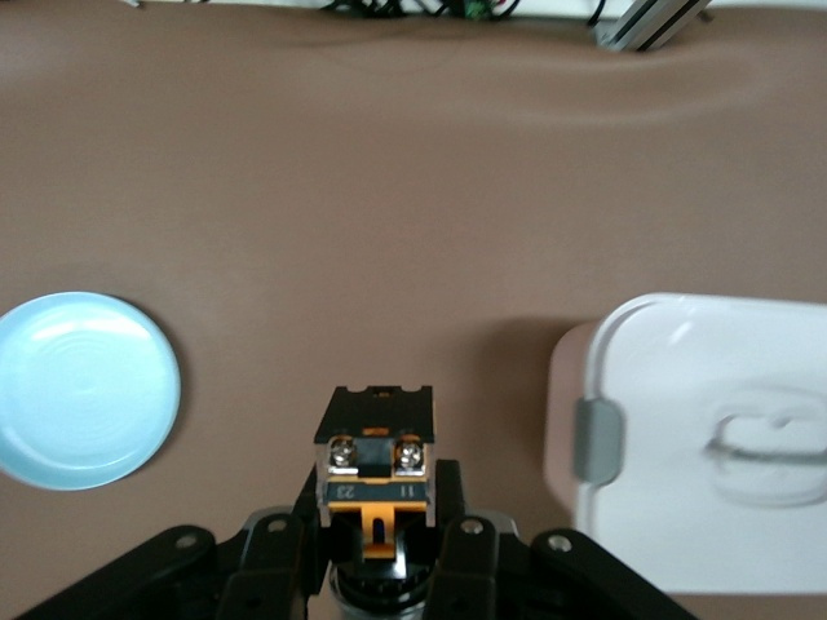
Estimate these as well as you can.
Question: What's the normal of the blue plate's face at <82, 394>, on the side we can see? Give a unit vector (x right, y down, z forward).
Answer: [0.11, -0.01, -0.99]

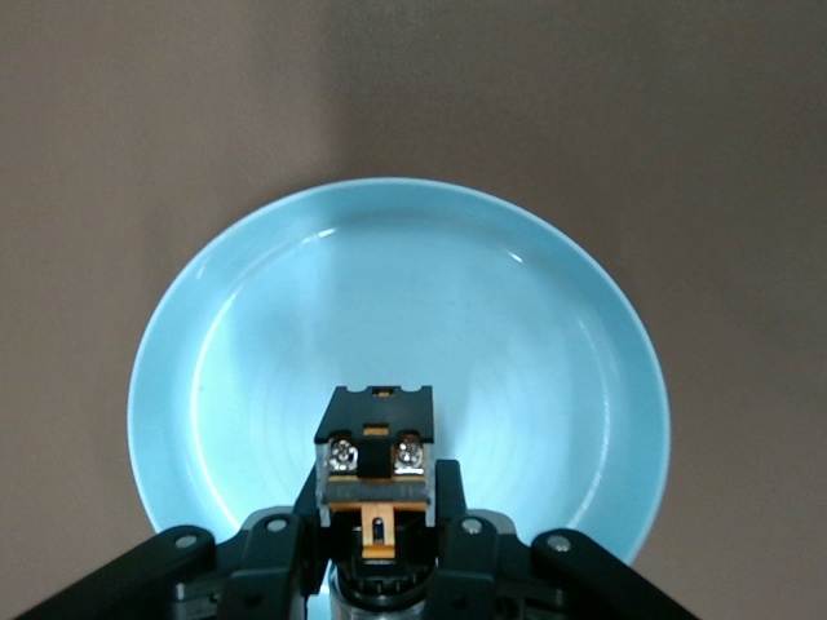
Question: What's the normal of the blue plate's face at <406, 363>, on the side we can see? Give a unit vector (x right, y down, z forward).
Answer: [-0.04, 0.23, -0.97]

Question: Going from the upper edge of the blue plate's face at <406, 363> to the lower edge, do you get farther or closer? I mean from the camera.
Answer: farther

